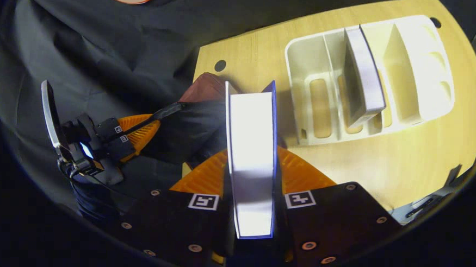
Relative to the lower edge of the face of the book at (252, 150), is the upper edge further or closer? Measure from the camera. closer
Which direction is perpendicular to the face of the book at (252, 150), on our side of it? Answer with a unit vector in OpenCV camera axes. [-0.17, 0.15, -0.97]
